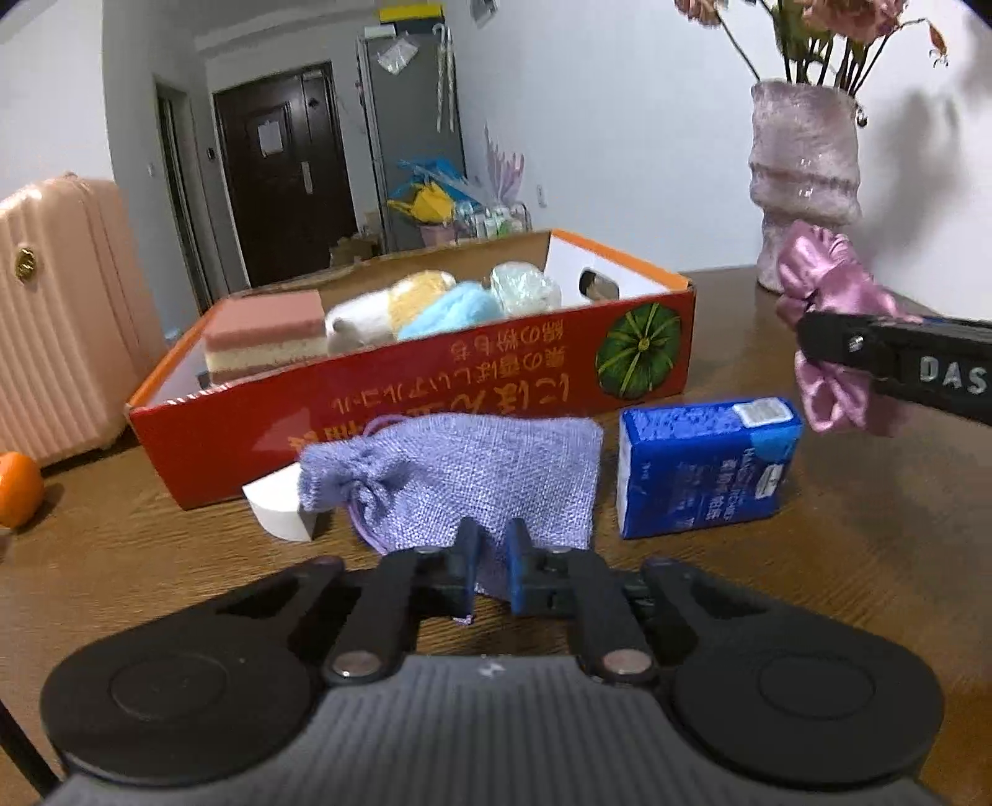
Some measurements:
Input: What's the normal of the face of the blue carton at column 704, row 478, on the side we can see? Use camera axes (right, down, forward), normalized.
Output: x=0.00, y=0.56, z=-0.83
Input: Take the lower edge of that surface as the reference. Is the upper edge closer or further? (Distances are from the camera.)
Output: Closer.
